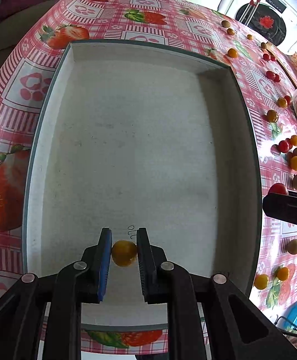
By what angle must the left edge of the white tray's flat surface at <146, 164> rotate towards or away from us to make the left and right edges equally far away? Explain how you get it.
Normal (right, down, forward): [0.20, -0.19, -0.96]
Result: Turn it 11 degrees away from us

